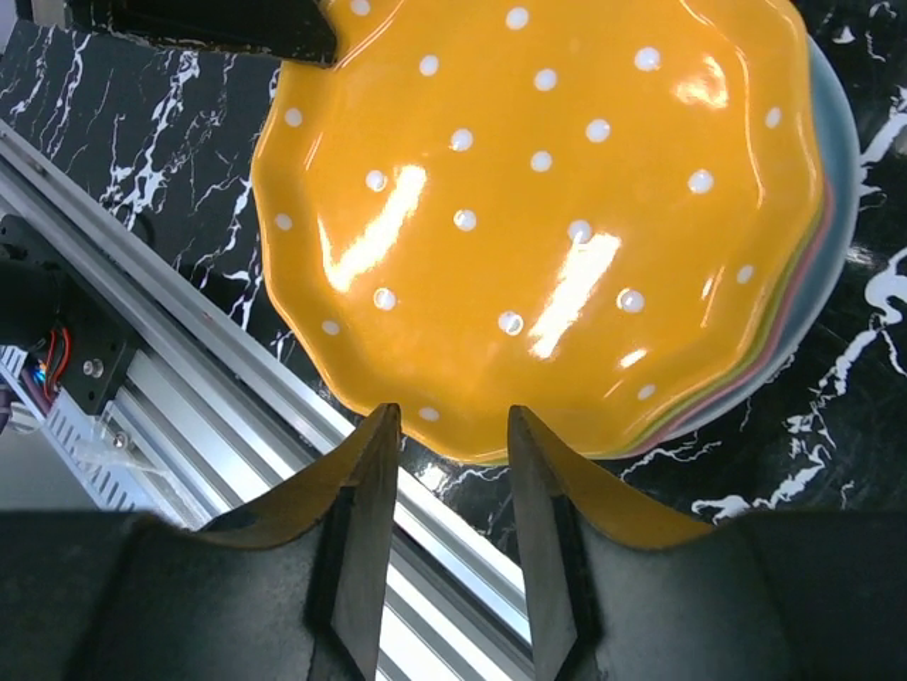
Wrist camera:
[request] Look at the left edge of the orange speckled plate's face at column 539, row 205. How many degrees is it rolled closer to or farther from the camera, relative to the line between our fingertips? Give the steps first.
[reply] Normal (right, down, forward): (-0.34, 0.04, -0.94)
Line between the fingertips: (1.00, -0.01, -0.01)
Result: farther from the camera by 19 degrees
